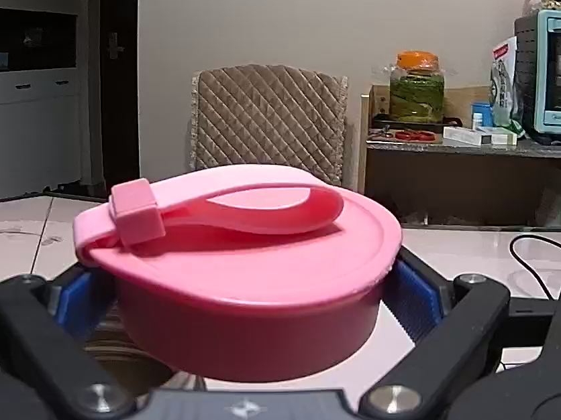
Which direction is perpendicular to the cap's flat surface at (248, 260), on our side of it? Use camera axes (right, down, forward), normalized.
x=0.07, y=-0.92, z=-0.38
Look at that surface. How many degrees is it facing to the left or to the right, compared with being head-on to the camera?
right by 6 degrees
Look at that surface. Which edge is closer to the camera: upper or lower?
lower
